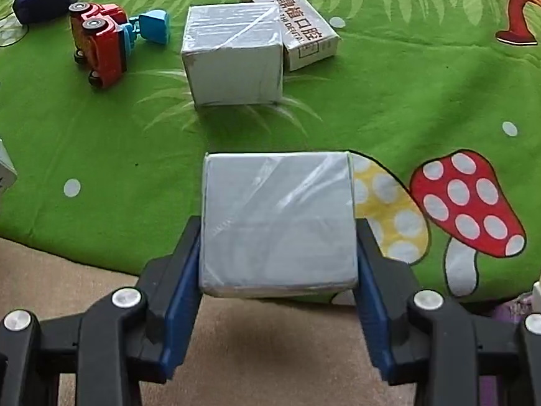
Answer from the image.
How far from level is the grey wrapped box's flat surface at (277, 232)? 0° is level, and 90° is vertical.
9 deg.
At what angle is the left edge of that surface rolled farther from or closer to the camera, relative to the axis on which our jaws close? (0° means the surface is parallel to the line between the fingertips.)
Farther by 1 deg.
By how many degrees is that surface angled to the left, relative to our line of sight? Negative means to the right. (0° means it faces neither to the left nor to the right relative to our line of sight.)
1
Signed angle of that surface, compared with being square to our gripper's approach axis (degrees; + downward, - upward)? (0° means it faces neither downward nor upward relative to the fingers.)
-42
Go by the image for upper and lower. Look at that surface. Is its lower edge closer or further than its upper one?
Closer.
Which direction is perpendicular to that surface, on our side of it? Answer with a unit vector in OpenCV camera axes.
(-0.03, -0.27, -0.96)
